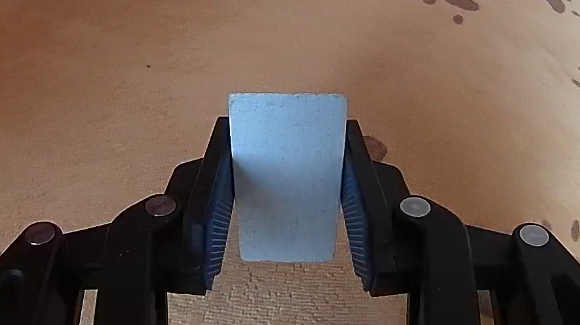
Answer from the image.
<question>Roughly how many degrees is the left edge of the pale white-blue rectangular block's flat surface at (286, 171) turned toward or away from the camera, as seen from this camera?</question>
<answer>Away by 1°.</answer>
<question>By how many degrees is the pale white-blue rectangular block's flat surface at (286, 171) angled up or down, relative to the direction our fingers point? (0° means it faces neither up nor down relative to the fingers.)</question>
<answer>Up by 3°.</answer>
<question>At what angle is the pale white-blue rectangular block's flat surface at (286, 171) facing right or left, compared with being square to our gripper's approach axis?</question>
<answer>Left by 2°.</answer>
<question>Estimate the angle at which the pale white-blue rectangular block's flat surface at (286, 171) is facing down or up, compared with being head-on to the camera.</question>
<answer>Down by 33°.</answer>
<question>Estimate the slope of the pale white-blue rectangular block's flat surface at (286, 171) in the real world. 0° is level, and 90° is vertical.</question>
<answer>61°.</answer>
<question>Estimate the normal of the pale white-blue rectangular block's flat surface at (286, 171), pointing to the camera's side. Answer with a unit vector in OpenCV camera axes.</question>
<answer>[0.00, 0.53, -0.85]</answer>
